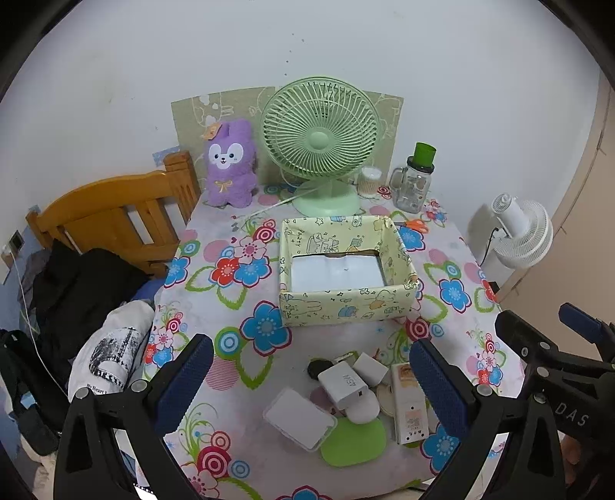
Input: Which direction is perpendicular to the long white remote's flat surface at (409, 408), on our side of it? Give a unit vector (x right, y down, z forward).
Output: x=0.00, y=-0.67, z=-0.74
